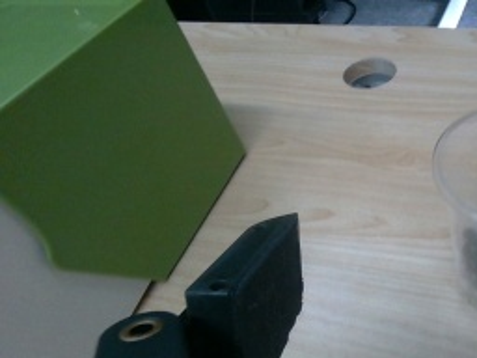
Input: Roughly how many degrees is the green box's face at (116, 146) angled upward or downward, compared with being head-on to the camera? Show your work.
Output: Normal (right, down, forward): x=0.82, y=0.08, z=-0.57
Result: 3 degrees down.
